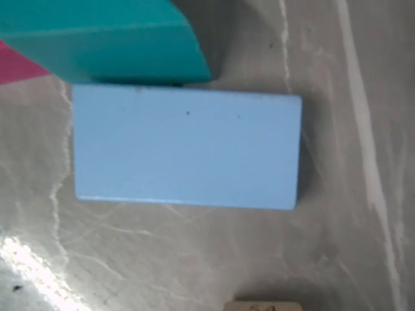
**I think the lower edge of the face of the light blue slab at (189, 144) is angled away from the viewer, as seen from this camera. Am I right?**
no

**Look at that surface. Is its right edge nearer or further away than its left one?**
nearer

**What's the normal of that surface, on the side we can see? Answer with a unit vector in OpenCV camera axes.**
x=-0.10, y=-0.17, z=-0.98

